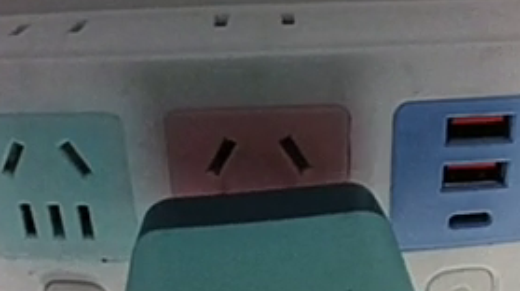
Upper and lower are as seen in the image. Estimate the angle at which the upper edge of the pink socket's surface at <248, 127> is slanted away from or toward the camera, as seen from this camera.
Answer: 22 degrees toward the camera
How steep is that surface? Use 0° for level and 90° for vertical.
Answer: 3 degrees
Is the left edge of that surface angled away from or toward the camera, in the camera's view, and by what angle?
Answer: 3 degrees away from the camera
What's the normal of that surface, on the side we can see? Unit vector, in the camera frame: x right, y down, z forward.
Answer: x=-0.04, y=0.39, z=-0.92
